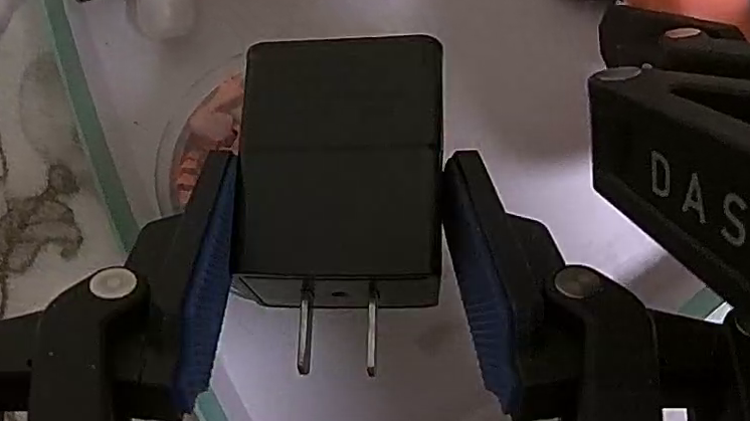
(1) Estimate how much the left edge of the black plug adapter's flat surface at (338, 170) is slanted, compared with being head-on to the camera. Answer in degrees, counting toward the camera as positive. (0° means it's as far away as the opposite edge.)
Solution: -4
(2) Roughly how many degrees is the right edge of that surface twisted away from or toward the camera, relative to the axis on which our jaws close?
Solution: Toward by 5°
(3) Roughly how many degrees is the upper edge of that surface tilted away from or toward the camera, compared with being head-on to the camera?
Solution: Away by 11°
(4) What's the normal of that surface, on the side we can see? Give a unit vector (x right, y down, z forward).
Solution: (-0.01, -0.13, -0.99)
